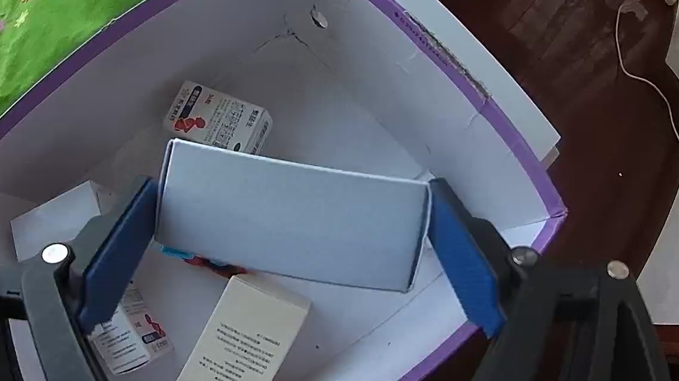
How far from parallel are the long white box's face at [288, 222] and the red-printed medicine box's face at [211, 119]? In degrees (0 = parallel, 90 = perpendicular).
13 degrees
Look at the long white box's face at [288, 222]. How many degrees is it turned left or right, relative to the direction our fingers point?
4 degrees left
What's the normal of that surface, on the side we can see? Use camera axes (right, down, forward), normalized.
x=0.07, y=0.06, z=-1.00
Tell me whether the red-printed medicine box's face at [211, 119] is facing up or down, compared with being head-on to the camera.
up
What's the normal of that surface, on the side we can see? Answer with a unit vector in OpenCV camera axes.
x=0.04, y=-0.16, z=-0.99
